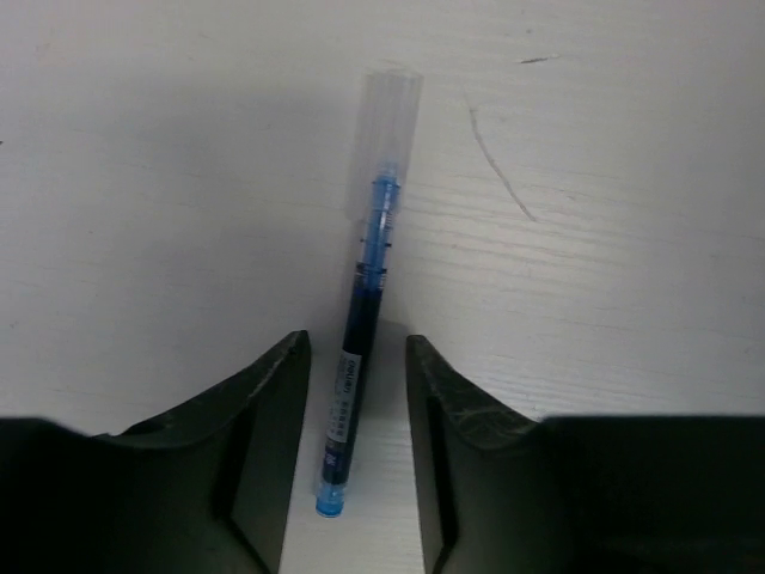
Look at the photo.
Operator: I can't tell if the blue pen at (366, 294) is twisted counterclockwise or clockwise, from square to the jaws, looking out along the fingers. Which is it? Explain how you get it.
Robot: Ends: upper (404, 73); lower (328, 517)
Axis, lower to upper (right, down, forward): (0.17, -0.98, -0.08)
Fingers: (0.00, -0.77, 0.64)
Result: Clockwise
